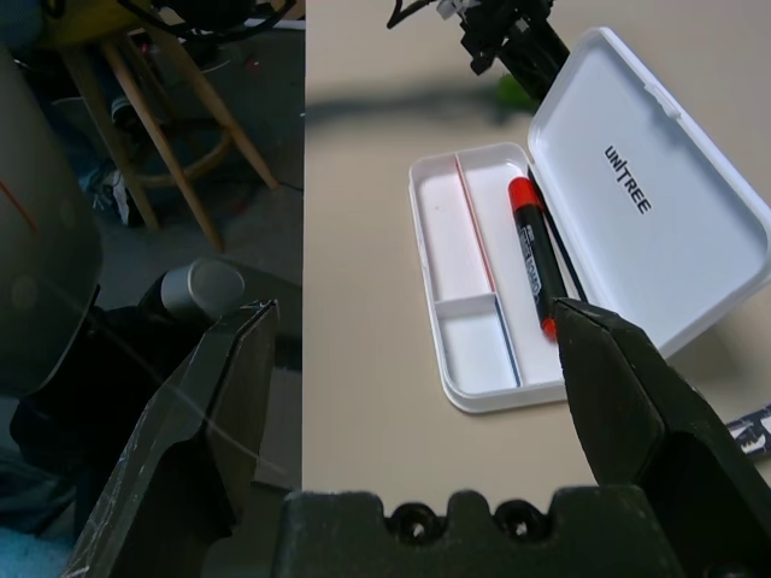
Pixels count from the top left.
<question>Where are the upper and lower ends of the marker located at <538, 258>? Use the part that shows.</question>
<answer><519, 177> and <557, 339></answer>
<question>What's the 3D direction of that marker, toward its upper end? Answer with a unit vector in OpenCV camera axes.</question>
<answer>[0.02, -0.80, 0.60]</answer>
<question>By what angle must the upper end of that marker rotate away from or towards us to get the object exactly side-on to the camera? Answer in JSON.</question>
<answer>{"turn": "towards", "degrees": 40}</answer>
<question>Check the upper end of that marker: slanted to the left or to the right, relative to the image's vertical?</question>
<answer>Left</answer>
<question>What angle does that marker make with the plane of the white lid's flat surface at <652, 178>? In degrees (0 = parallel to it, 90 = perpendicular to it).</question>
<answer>3 deg</answer>
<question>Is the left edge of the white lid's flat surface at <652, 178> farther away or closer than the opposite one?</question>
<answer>Farther away</answer>
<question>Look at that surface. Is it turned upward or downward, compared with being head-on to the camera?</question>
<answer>Up</answer>
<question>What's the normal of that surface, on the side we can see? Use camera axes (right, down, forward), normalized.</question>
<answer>[-0.95, -0.15, -0.26]</answer>
